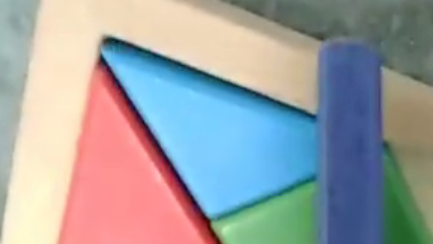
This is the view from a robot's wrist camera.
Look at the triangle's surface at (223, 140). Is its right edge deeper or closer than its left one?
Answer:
Closer.
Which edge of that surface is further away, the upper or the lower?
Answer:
The lower edge.
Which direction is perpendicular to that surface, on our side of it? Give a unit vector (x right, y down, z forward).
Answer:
(-0.18, 0.34, -0.93)
